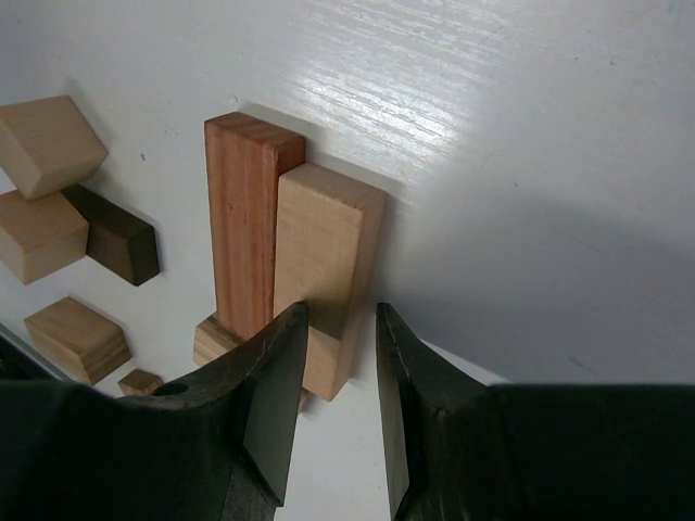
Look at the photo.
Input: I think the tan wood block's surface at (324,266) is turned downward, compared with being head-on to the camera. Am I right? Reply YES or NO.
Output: YES
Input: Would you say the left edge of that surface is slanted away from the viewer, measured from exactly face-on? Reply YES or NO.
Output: YES
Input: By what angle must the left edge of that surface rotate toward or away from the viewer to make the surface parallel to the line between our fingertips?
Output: Turn it 27° toward the viewer
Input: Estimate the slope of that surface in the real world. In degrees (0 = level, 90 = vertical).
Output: 2°
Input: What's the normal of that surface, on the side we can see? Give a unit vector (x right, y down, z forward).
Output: (-0.48, 0.47, -0.74)
